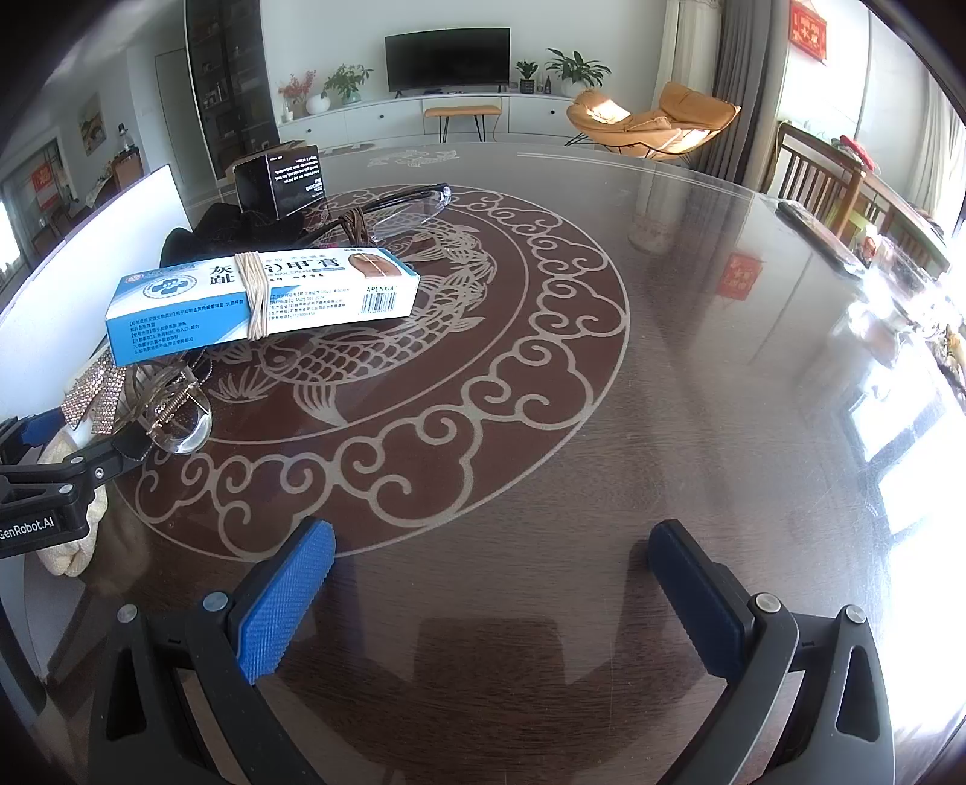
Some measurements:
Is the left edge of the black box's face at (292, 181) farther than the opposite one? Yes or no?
no
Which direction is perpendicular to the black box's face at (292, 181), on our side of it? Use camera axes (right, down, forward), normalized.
x=1.00, y=0.00, z=-0.03
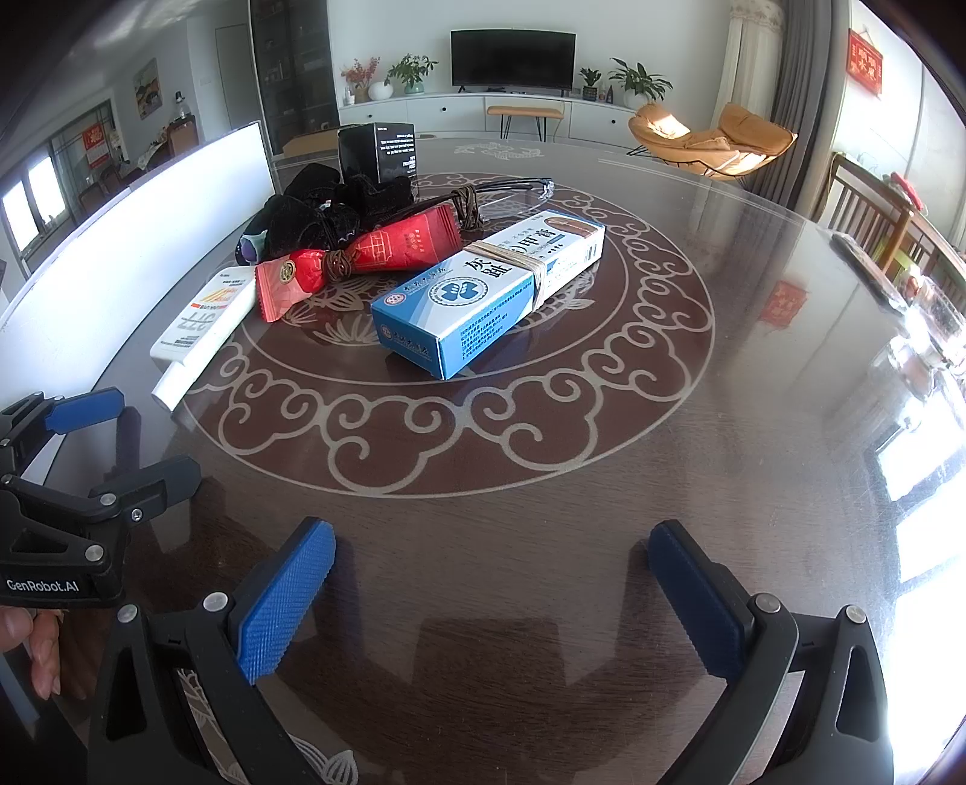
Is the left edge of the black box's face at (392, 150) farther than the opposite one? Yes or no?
no
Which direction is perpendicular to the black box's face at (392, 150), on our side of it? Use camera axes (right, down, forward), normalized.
x=0.99, y=0.08, z=-0.12
